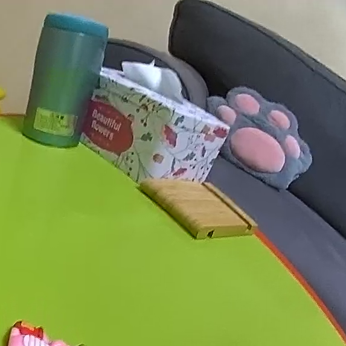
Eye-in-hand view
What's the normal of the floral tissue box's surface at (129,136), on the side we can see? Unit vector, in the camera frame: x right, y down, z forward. [-0.59, -0.01, -0.81]
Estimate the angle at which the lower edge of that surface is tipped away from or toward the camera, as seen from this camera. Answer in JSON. {"direction": "toward", "degrees": 3}
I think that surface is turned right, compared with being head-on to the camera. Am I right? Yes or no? No
